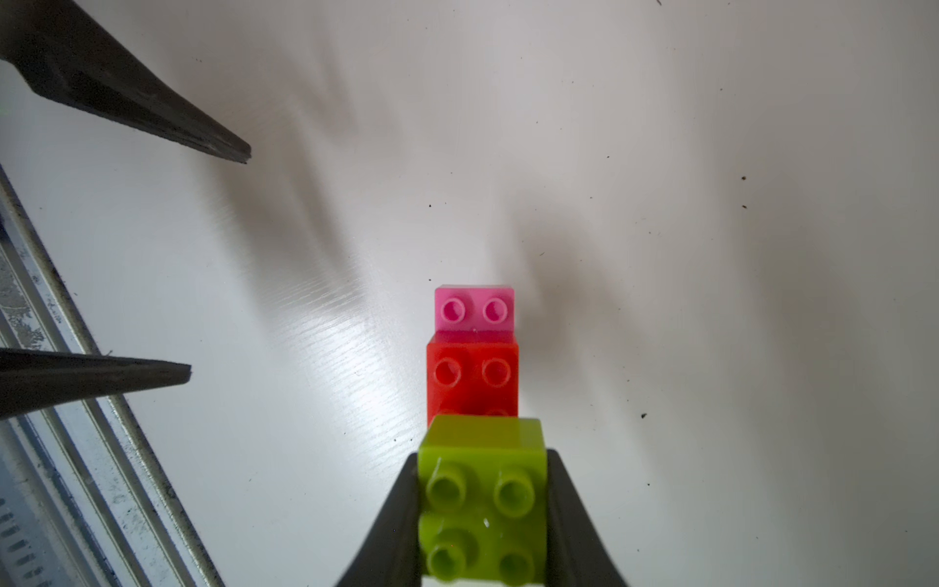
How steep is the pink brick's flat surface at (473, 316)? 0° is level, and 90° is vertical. 5°
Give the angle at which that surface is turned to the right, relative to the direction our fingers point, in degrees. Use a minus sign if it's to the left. -5
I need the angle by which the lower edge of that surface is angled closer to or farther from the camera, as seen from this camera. 8° farther from the camera
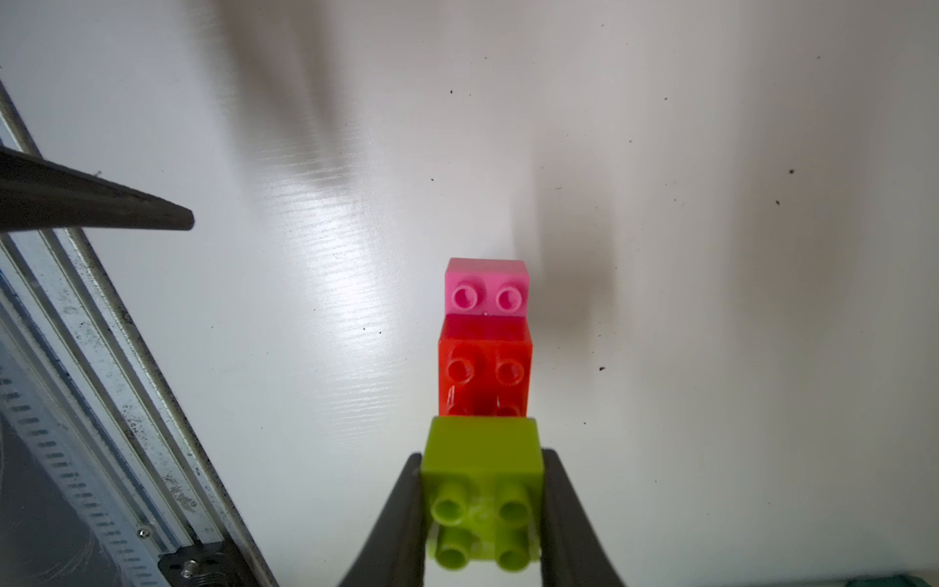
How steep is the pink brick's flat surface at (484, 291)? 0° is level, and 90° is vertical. 8°
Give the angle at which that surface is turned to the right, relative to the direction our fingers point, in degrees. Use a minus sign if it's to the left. -3
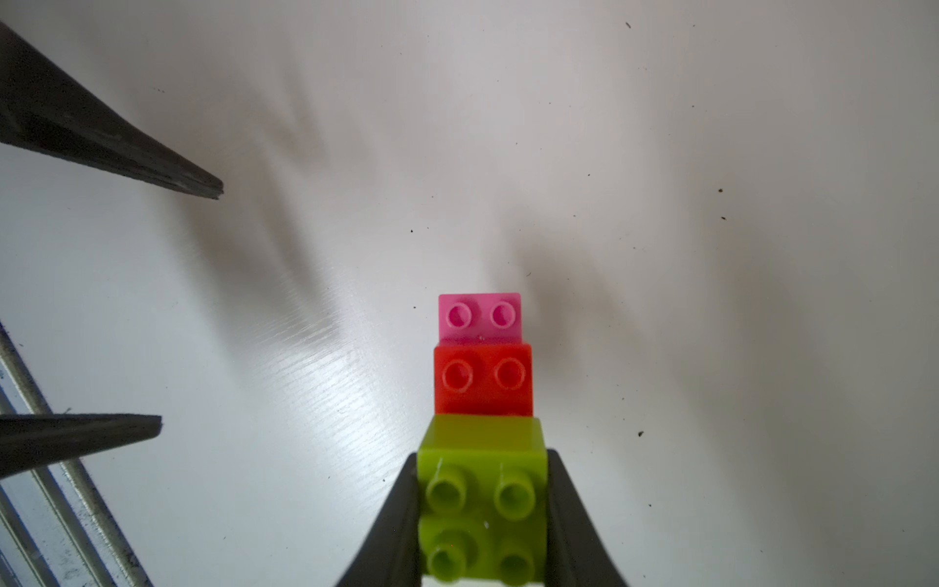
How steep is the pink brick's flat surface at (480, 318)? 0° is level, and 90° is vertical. 7°
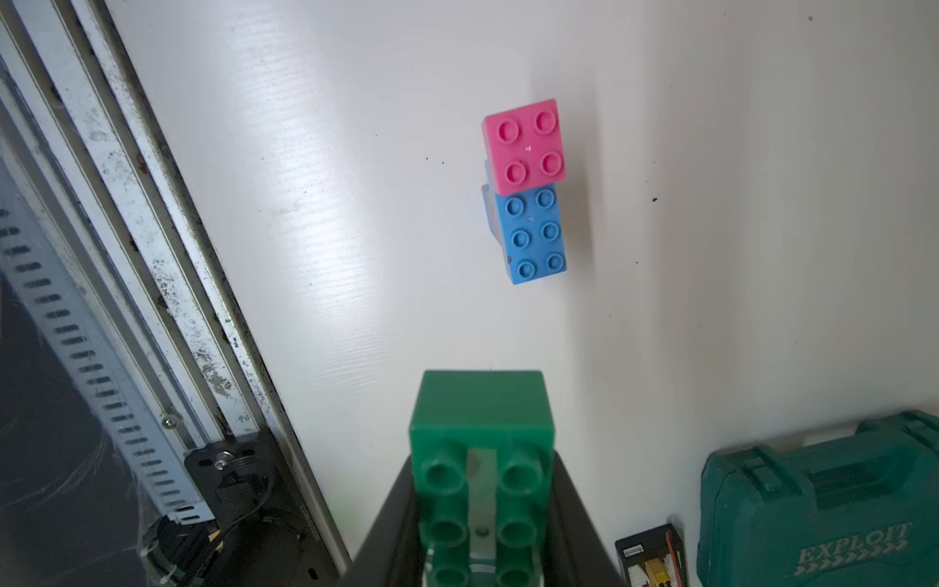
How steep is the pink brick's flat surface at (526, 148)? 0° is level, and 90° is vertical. 3°
